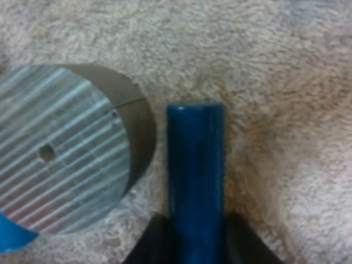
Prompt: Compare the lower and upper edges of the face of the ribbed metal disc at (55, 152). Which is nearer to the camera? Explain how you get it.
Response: Normal (right, down, forward): x=-0.17, y=0.21, z=-0.96
Result: upper

